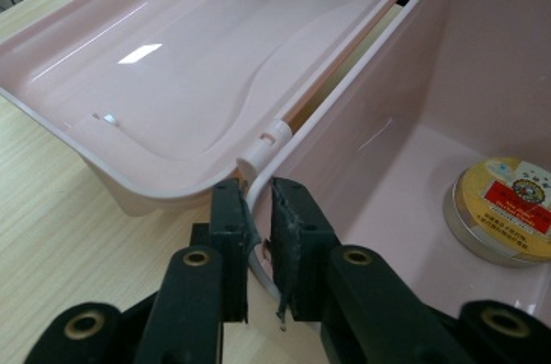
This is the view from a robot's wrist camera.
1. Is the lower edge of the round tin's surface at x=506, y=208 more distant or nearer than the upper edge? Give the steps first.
Normal (right, down, forward): (0.04, -0.47, -0.88)
Result: nearer
